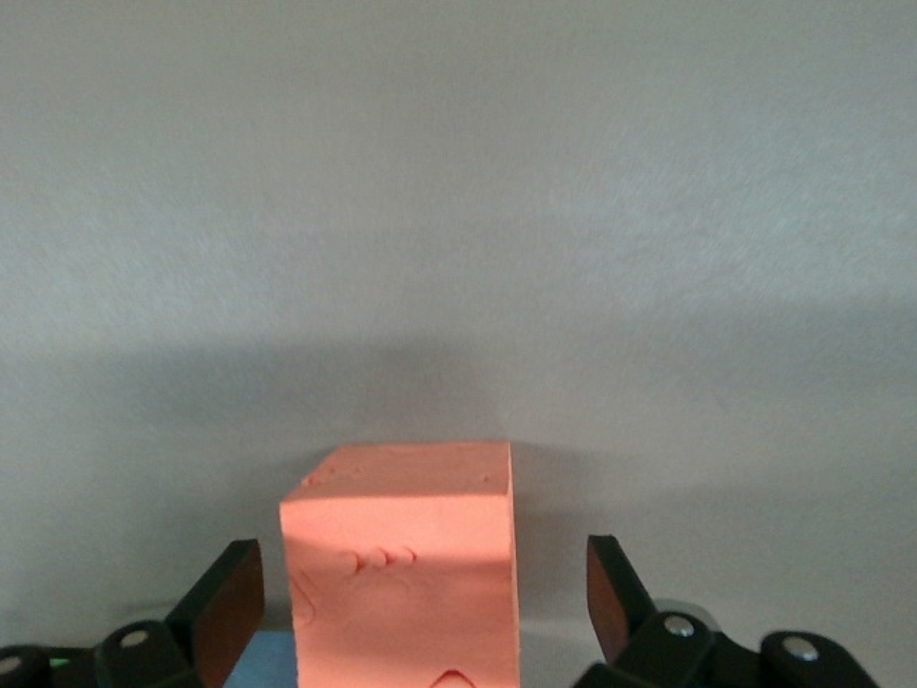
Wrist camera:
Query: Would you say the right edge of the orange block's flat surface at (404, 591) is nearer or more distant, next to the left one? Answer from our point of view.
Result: Nearer
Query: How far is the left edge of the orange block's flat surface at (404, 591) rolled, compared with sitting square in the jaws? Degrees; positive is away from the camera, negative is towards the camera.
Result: 5
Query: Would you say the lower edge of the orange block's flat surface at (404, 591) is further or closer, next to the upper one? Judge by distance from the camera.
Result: Further
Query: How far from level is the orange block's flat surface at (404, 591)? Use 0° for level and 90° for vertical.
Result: 1 deg
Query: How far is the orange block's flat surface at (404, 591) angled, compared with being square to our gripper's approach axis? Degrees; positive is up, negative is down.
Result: 2
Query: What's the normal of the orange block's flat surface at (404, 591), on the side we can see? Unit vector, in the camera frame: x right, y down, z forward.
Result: [-0.08, 0.07, -0.99]
